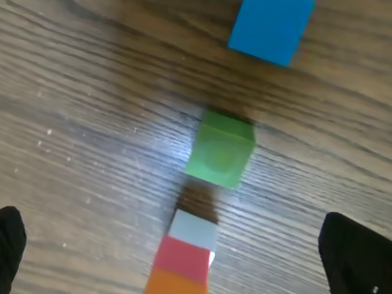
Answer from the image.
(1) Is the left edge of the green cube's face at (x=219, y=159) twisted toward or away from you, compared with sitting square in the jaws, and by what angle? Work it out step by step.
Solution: Normal (right, down, forward): (-0.11, 0.34, -0.94)
Line between the fingertips: (1.00, 0.02, 0.08)
Result: 10 degrees away
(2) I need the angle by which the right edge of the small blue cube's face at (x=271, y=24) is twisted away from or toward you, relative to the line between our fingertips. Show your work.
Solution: Normal (right, down, forward): (-0.07, 0.26, -0.96)
Line between the fingertips: (1.00, 0.02, 0.08)
Result: 8 degrees toward
